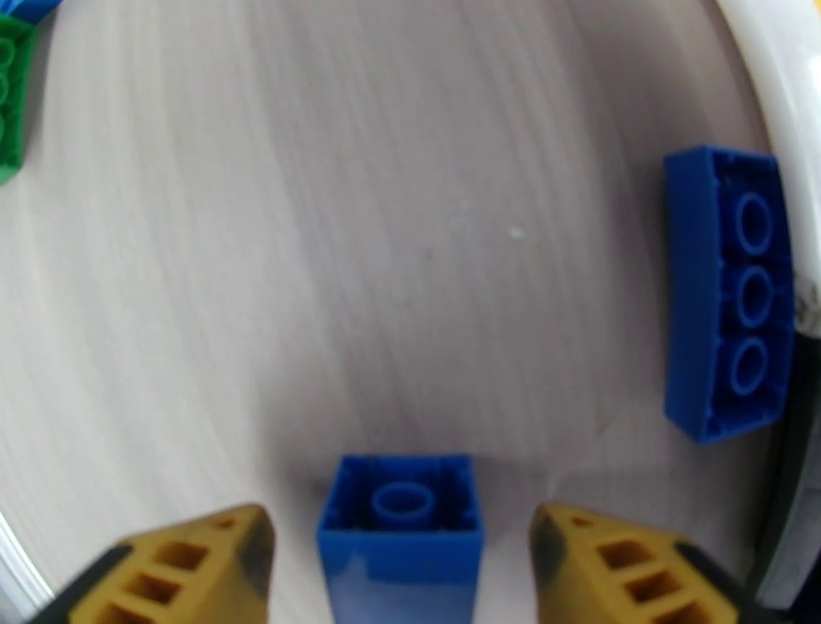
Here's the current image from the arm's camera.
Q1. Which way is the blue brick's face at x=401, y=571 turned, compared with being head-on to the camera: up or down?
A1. down

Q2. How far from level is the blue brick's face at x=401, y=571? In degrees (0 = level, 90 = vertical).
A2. 3°

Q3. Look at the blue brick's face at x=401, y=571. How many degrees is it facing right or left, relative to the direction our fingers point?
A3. left by 2°

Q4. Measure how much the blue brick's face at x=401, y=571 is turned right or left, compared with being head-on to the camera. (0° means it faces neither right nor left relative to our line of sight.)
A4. left by 4°

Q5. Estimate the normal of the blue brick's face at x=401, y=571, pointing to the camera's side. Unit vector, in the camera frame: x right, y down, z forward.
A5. x=-0.03, y=0.13, z=-0.99

